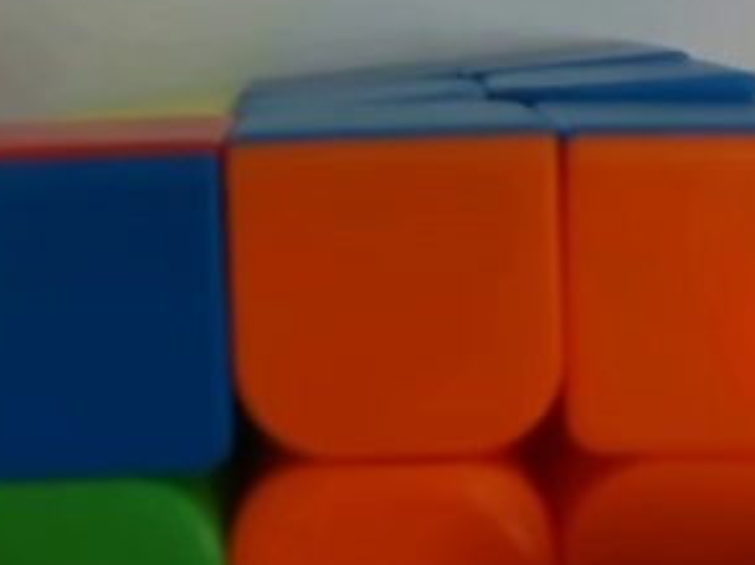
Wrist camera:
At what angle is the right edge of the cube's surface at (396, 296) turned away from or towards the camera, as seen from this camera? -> 1 degree towards
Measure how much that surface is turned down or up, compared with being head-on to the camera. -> 12 degrees down
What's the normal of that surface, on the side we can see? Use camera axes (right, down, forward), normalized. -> x=-0.03, y=0.19, z=-0.98
